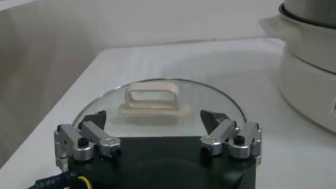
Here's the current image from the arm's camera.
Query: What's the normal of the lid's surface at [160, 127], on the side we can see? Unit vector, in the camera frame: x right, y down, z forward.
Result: x=-0.08, y=-0.85, z=-0.53
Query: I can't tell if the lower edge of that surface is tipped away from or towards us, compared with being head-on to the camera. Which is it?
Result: towards
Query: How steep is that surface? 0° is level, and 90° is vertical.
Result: 0 degrees
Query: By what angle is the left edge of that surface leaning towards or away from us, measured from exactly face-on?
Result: 8 degrees away
